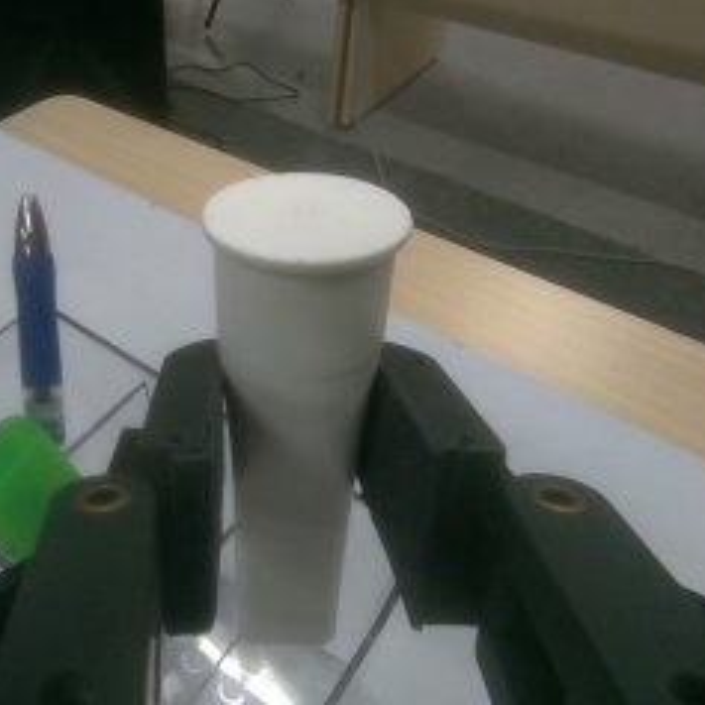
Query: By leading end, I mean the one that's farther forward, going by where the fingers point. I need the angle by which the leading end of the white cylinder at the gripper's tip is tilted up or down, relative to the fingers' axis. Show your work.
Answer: Ends: lower (283,643); upper (305,174)
Axis, upper to lower (right, down, forward): x=-0.08, y=0.83, z=0.55
Fingers: x=-0.17, y=-0.30, z=0.94
Result: down by 74°
